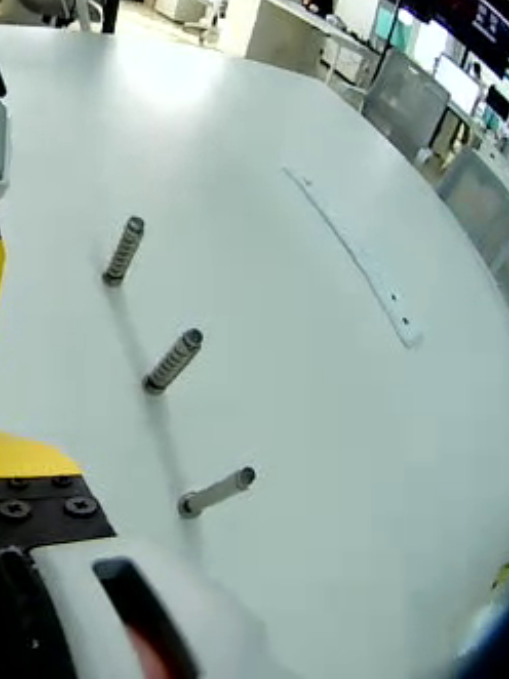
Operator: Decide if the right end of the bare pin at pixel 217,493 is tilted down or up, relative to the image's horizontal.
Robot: Up
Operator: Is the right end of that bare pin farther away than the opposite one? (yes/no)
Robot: No
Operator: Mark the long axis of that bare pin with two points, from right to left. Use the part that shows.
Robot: 255,473 and 178,511
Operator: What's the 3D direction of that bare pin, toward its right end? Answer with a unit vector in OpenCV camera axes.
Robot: (0.54, -0.55, -0.64)
